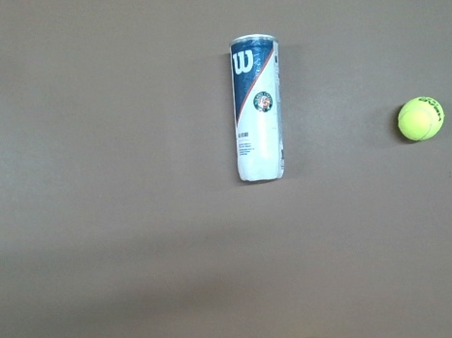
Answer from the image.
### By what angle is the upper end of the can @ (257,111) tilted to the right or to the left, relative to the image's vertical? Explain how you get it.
Ends: upper (250,34); lower (262,180)
Result: Left by 5 deg

